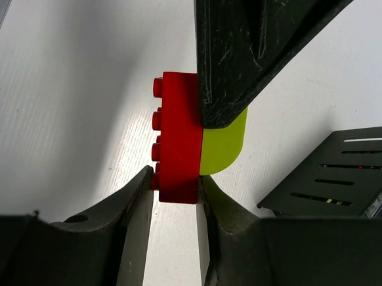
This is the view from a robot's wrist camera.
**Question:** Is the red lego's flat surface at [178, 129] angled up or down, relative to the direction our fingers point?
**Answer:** up

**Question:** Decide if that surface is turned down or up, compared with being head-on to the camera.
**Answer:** down

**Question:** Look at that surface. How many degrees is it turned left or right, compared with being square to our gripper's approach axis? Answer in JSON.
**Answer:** {"direction": "left", "degrees": 2}

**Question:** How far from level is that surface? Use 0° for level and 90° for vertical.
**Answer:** 29°

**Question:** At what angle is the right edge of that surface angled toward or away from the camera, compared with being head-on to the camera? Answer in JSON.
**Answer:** {"direction": "toward", "degrees": 3}

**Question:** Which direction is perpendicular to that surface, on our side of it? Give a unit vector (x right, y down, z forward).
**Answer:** [-0.01, 0.20, -0.98]

